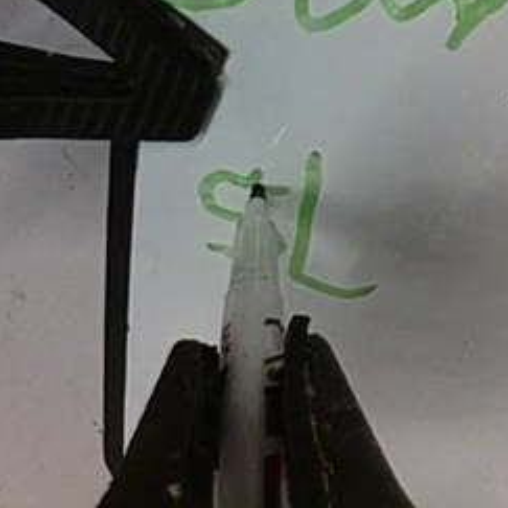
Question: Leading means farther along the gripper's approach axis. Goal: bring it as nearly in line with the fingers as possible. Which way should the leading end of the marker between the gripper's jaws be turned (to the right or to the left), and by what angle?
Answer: turn it 1 deg left

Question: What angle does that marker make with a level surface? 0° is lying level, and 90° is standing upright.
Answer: 34 deg

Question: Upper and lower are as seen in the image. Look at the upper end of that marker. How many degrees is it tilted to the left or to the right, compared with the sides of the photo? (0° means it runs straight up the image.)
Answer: 1 deg right

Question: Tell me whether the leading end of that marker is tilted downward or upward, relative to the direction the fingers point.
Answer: down

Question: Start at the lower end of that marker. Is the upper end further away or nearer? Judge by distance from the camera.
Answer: further away

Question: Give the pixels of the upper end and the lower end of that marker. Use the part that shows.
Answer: 256,184 and 248,507

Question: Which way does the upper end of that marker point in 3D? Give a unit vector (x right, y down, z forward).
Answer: [0.01, -0.52, 0.85]

